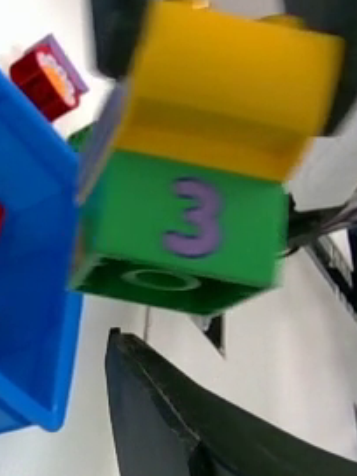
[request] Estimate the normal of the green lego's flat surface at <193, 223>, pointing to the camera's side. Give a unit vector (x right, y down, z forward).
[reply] (0.30, -0.25, -0.92)
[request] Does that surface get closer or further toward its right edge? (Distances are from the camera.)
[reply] Further.
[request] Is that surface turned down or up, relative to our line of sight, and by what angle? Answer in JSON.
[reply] {"direction": "up", "degrees": 17}
